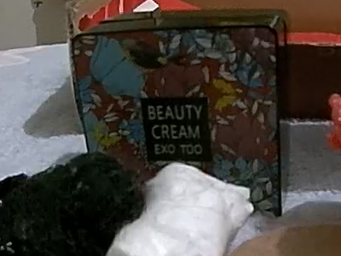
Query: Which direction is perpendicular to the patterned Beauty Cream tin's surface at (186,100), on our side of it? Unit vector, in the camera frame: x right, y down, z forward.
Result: (-0.29, 0.34, -0.90)
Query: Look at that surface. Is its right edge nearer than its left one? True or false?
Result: True
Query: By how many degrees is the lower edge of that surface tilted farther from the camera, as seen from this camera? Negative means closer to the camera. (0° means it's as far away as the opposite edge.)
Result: 18
